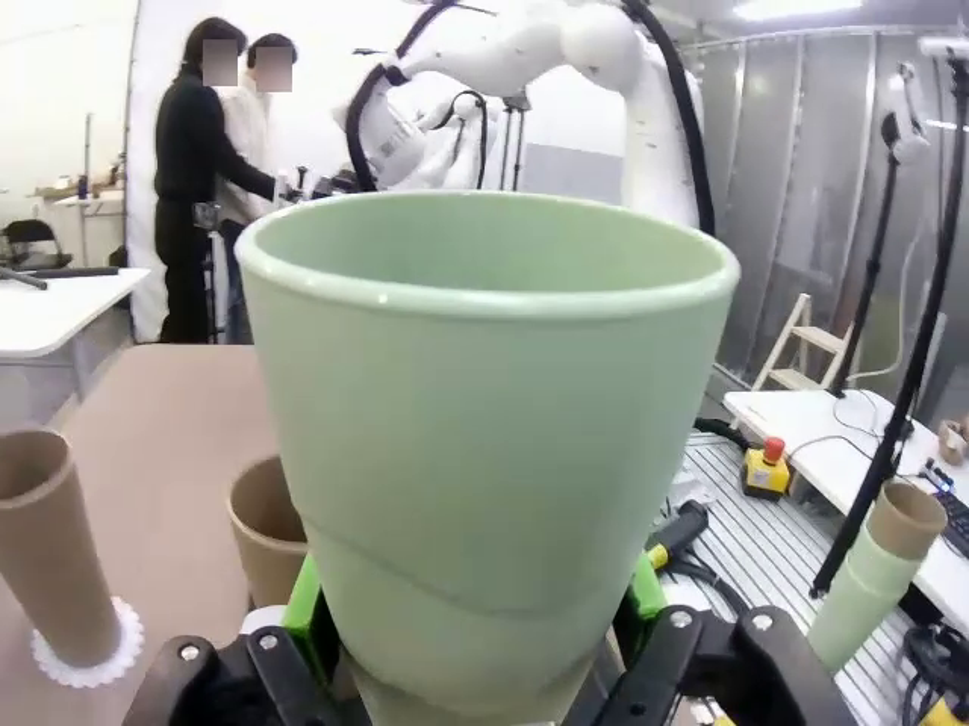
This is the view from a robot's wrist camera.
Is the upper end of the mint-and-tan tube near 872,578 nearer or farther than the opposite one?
Nearer.
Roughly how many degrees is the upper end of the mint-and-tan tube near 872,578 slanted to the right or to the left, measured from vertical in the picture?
Right by 31 degrees.
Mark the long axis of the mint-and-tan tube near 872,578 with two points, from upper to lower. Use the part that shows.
920,490 and 817,662
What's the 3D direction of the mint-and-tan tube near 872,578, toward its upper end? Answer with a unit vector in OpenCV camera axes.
(0.13, -0.92, -0.36)
